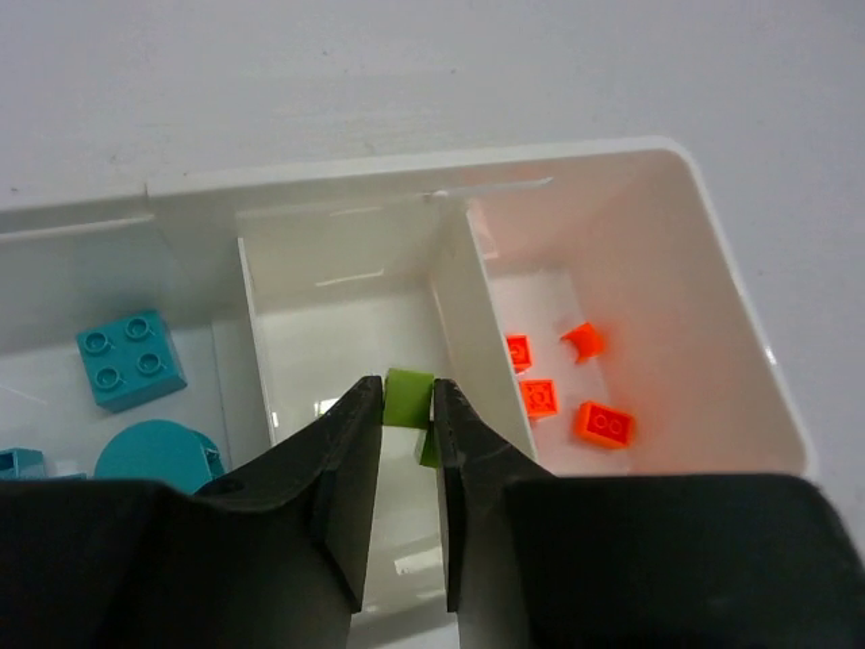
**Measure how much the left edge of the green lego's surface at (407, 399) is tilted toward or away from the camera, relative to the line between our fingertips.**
Toward by 7°

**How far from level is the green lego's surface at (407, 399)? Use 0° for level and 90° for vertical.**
6°

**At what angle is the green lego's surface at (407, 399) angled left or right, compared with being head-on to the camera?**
Right by 4°

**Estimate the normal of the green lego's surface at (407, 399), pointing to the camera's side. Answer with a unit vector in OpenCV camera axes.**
(0.11, -0.27, -0.96)

